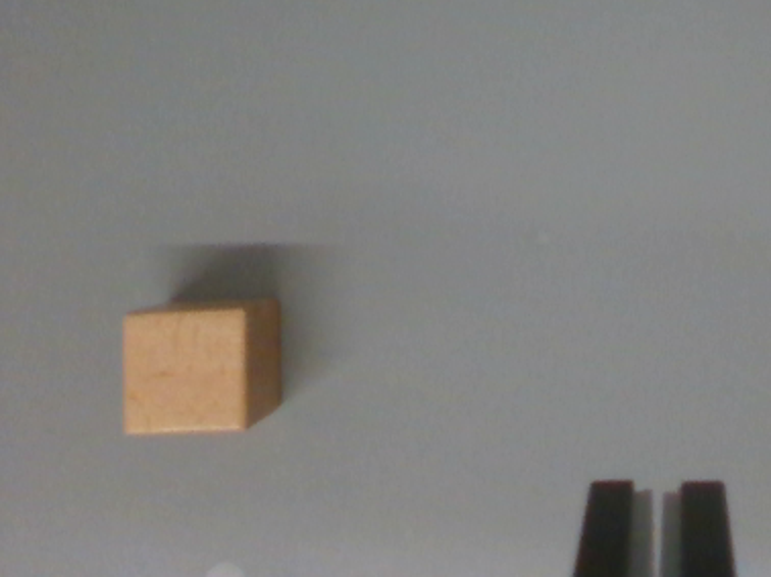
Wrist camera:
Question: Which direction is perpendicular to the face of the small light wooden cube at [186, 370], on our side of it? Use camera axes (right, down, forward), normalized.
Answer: x=-0.20, y=0.08, z=-0.98

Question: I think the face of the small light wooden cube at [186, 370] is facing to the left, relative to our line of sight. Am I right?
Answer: Yep

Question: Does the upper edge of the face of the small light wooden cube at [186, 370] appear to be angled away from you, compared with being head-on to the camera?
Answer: Nope

